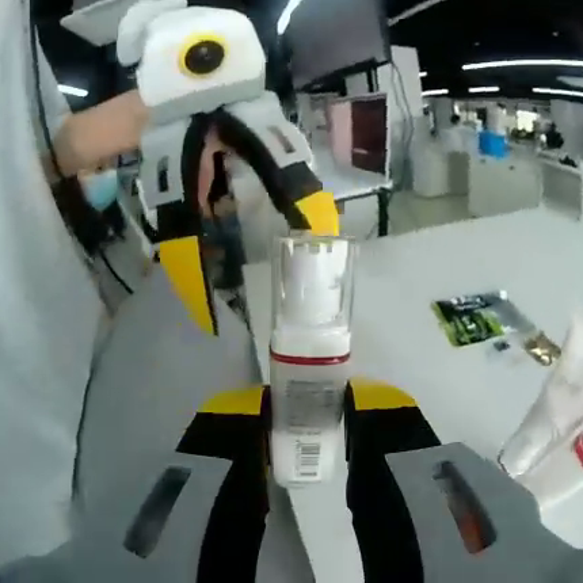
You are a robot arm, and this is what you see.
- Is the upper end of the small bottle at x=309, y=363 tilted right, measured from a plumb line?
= Yes.
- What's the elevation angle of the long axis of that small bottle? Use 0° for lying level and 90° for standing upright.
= 75°.
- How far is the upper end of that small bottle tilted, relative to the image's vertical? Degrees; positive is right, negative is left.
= 2
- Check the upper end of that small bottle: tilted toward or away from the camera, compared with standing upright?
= Away from the camera.
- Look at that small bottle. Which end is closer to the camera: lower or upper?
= The upper end.
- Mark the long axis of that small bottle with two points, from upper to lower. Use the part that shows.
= x=312, y=236 and x=305, y=487
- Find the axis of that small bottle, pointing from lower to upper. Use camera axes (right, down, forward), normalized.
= [0.01, -0.95, -0.32]
